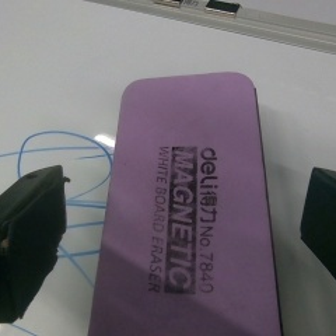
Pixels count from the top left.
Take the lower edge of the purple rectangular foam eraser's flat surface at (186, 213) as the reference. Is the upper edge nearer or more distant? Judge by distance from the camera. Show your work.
Normal (right, down, forward): x=-0.14, y=-0.45, z=-0.88
Result: more distant
